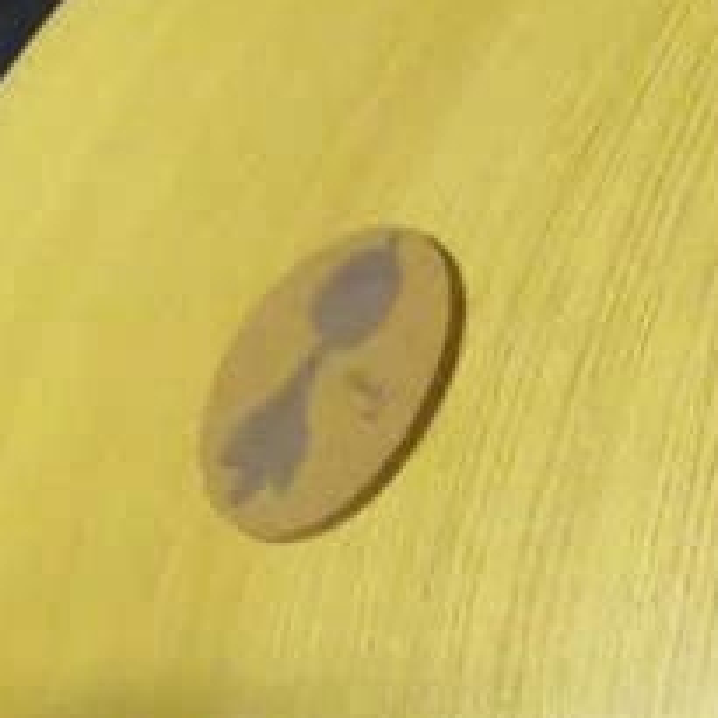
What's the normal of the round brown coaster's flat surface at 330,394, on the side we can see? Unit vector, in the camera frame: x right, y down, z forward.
[-0.66, -0.43, -0.62]
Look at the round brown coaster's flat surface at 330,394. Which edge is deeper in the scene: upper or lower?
the upper edge
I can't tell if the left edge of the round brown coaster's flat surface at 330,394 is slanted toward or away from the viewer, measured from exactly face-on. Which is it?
away from the viewer
